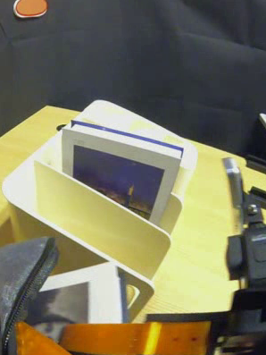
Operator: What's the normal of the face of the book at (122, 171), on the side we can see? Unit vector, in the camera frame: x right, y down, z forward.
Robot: [-0.22, 0.52, -0.83]
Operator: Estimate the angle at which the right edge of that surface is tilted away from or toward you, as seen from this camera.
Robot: Toward by 16 degrees
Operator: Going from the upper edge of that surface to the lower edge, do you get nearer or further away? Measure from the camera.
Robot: Further away
